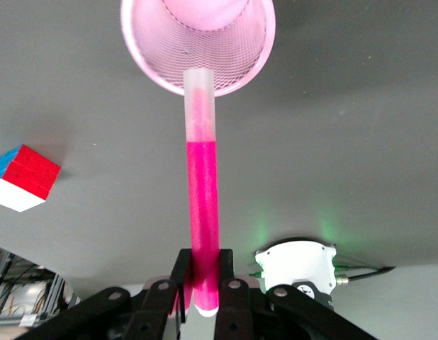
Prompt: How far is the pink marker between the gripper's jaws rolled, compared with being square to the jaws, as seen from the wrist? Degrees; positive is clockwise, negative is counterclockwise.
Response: -1

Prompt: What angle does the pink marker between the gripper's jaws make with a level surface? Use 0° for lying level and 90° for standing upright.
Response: 45°

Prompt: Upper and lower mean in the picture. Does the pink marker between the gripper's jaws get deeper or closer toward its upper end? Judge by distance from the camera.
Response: Closer

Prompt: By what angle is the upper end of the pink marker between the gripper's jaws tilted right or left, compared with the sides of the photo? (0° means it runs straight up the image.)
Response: Left by 3°

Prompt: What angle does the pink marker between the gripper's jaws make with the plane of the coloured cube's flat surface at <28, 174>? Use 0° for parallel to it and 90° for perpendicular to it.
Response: 19°

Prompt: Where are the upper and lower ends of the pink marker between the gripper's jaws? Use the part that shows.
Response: <198, 69> and <209, 316>

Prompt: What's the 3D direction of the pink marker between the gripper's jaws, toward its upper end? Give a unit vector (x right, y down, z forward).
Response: [-0.04, -0.99, -0.10]

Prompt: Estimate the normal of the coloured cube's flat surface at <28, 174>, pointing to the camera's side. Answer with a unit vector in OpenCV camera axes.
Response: [0.86, -0.31, -0.41]

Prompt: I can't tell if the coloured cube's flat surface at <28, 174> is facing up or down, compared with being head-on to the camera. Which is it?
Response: Up

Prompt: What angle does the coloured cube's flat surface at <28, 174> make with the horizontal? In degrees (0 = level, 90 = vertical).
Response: 89°

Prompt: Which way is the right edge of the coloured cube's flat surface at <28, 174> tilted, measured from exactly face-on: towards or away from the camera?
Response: Away

